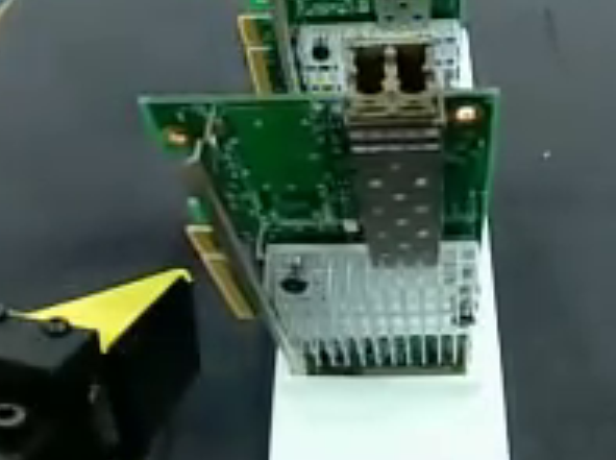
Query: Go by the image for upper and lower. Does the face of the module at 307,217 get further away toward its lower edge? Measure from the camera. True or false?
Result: True.
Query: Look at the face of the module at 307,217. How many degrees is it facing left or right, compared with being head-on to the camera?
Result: Left by 9 degrees.
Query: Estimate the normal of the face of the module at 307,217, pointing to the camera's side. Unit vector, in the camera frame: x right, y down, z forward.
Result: x=-0.09, y=0.80, z=-0.60
